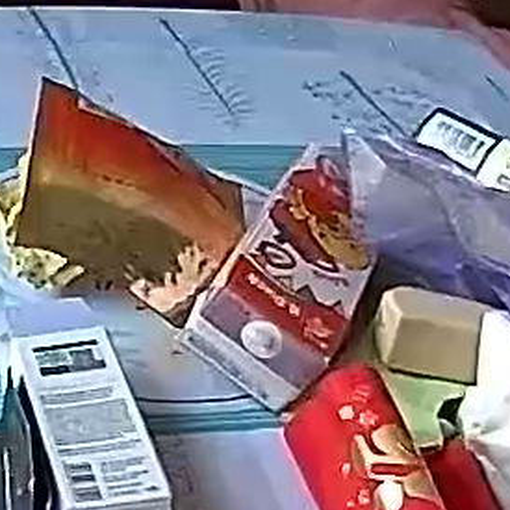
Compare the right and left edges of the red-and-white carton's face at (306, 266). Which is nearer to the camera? left
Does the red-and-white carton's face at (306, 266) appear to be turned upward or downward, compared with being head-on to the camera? up
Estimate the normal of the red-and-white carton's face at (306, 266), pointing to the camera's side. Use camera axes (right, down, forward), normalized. [0.53, -0.64, -0.57]
